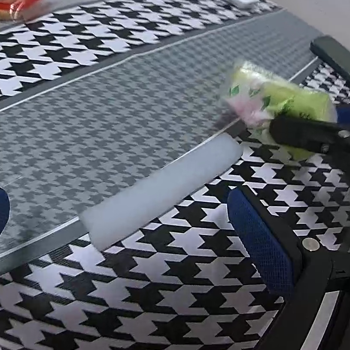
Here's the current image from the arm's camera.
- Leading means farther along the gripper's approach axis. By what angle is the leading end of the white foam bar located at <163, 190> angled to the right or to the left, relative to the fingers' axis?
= 61 deg to the right.
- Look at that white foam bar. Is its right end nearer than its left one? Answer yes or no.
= No.
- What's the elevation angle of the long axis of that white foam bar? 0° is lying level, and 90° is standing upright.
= 0 deg.
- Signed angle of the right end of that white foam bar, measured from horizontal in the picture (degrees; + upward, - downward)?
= 33
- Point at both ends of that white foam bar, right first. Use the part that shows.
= <236, 139> and <87, 235>
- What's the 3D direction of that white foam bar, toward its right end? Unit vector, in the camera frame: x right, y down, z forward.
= [0.75, -0.48, 0.46]
